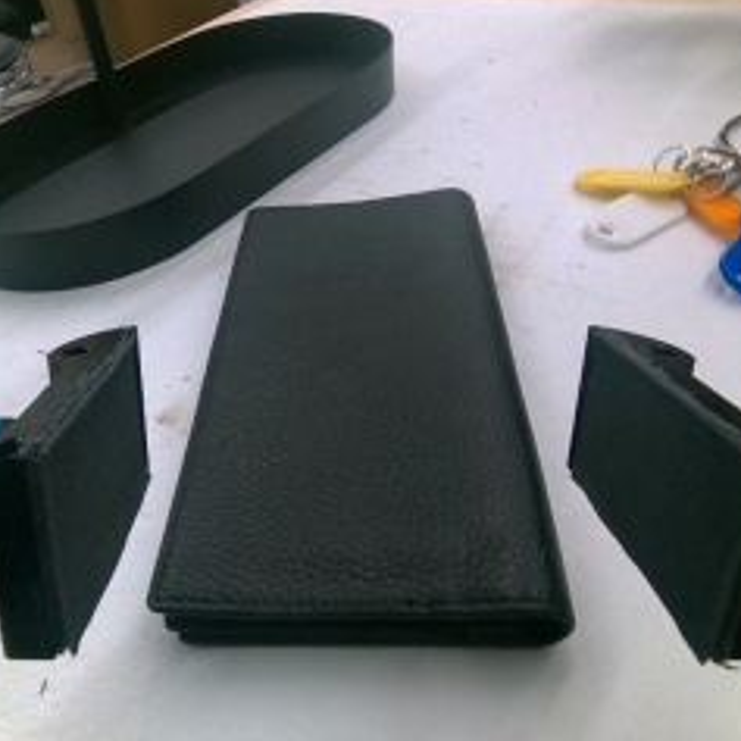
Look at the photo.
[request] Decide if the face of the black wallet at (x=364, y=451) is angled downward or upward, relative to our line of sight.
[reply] upward
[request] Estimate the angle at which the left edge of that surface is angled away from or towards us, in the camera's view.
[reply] away from us by 5 degrees
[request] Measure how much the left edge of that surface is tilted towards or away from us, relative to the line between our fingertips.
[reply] away from us by 7 degrees
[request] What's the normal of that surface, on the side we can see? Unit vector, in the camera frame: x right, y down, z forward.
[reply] x=-0.06, y=-0.73, z=-0.68
